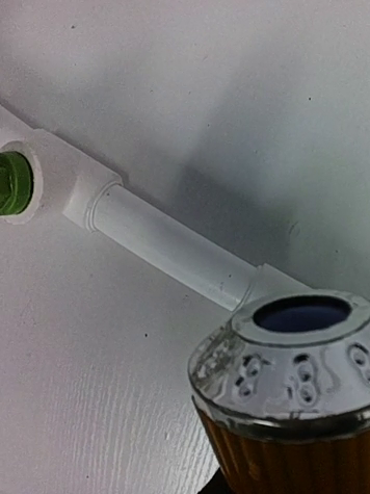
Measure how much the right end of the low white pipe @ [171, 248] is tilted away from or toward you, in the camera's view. 12 degrees toward
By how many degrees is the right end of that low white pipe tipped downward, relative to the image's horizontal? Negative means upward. 34
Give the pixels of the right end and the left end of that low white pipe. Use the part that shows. [244, 294] and [99, 198]
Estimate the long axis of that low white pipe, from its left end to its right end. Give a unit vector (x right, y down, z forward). [0.83, 0.53, -0.17]
